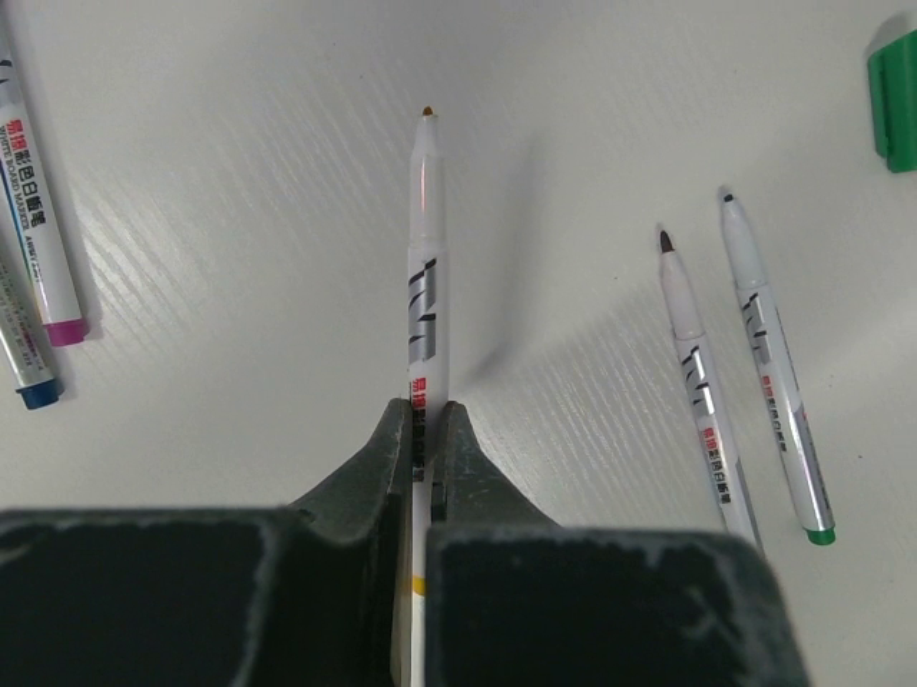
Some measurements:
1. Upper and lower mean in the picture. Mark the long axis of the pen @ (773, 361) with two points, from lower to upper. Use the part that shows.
(823, 544) and (725, 192)
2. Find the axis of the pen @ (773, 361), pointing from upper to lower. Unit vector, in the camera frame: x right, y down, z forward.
(0.36, 0.91, 0.18)
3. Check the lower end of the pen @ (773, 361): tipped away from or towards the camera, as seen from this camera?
away from the camera
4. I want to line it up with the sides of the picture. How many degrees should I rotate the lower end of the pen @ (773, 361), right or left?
turn it left by 15 degrees
